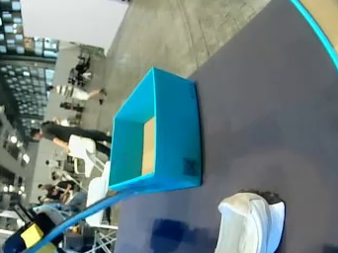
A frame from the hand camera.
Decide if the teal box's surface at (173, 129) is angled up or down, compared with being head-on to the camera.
up

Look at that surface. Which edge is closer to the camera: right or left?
the left edge

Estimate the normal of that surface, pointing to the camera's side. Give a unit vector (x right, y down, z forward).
[0.54, -0.35, -0.77]

